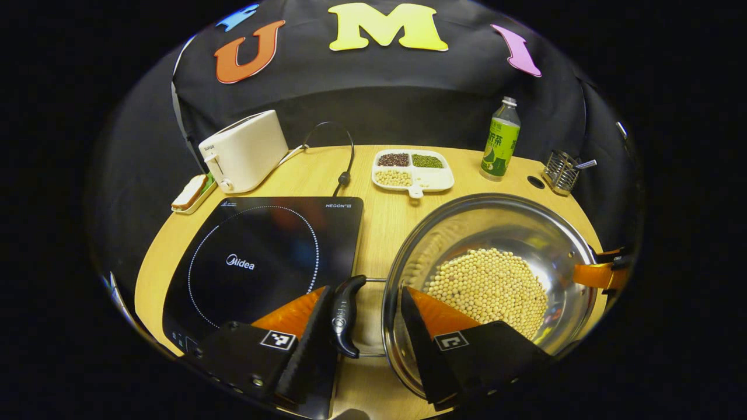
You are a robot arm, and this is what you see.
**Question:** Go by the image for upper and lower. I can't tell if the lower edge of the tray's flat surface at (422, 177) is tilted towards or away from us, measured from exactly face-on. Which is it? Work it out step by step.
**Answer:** Normal (right, down, forward): x=-0.07, y=-0.68, z=-0.73
Result: towards

